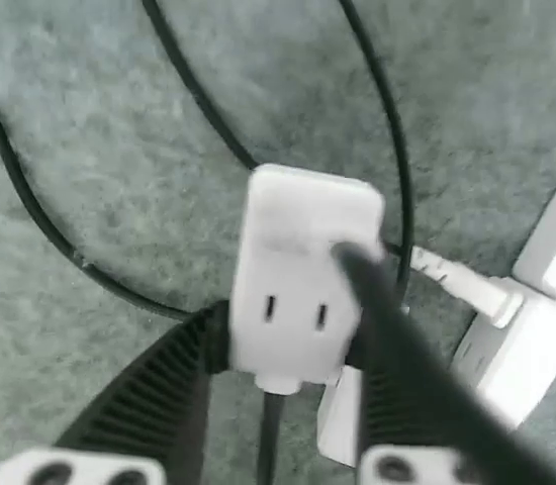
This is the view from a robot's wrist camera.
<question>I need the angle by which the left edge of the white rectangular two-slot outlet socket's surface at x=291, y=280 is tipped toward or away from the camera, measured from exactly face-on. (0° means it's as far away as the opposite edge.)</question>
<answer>4° away.</answer>
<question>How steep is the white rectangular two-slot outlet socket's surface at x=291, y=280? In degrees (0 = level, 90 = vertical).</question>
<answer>9°.</answer>
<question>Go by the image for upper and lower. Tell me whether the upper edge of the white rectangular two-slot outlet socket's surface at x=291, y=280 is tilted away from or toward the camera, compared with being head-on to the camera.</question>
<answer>Toward.</answer>
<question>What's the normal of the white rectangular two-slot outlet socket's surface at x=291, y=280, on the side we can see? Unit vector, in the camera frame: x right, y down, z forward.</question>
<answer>x=-0.10, y=0.28, z=-0.95</answer>
